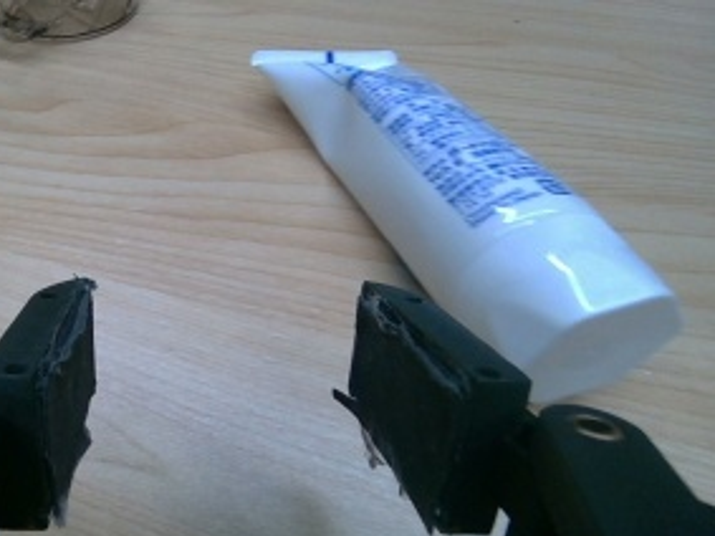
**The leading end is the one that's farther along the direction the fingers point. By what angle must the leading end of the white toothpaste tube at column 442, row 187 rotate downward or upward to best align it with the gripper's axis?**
Turn it down by 27°

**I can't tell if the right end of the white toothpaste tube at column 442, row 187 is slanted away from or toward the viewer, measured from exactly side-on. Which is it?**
Toward

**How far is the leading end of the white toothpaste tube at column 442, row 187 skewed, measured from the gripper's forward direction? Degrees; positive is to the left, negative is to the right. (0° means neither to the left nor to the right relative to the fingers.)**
16

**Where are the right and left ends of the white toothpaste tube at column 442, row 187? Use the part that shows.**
column 636, row 367 and column 273, row 32

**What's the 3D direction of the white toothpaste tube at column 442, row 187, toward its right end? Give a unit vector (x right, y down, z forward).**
[0.46, 0.64, -0.62]

